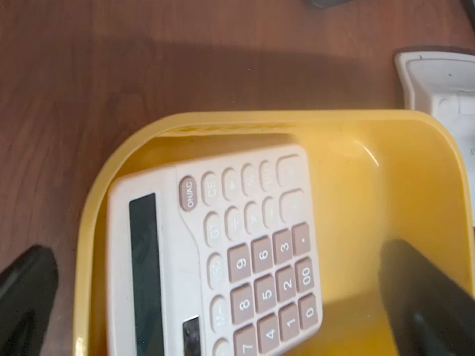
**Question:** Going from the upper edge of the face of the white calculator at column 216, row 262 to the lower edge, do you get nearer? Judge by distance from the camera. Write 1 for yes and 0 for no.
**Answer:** 0

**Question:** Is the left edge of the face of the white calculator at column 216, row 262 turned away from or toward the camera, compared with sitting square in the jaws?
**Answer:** Toward.

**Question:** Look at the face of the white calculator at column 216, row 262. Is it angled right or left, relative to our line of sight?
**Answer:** Right.

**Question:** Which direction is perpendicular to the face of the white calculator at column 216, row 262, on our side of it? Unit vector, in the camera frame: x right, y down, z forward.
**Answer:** x=0.54, y=0.18, z=-0.82

